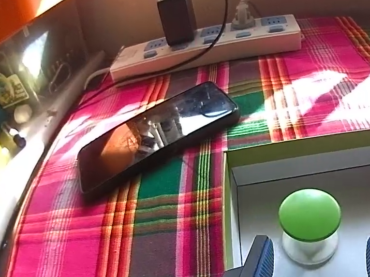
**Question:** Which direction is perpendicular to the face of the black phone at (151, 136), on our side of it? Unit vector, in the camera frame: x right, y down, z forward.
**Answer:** (-0.31, -0.73, -0.61)

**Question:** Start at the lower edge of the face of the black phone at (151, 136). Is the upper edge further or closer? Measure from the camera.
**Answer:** further

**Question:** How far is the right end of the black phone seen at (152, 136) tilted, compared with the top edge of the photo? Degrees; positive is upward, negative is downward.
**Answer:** 29

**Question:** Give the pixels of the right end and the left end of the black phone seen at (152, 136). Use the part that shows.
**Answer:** (232, 95) and (76, 183)

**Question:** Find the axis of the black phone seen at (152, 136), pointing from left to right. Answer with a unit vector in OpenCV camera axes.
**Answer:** (0.88, -0.46, 0.11)

